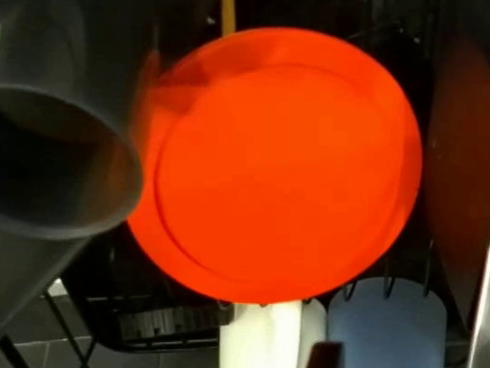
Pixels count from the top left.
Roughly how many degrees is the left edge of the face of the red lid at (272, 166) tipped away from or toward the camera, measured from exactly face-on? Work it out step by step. Normal (right, down, forward): (0.06, 0.40, -0.91)
Result: Toward the camera by 6 deg.
